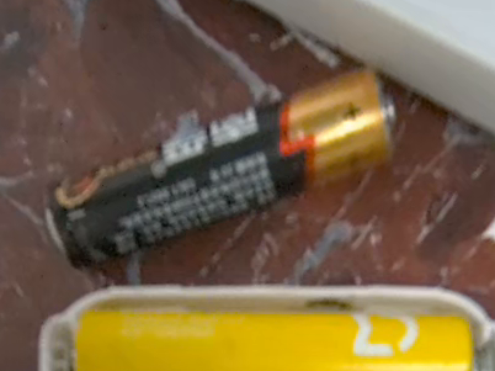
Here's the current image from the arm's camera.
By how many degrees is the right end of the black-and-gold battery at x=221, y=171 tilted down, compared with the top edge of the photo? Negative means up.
-22
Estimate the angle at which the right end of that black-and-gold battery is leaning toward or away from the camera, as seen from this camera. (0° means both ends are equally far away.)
Toward by 5°
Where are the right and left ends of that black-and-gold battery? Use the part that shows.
x=392, y=103 and x=55, y=237
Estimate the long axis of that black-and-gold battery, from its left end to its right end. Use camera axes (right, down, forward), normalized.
x=0.94, y=-0.33, z=-0.06
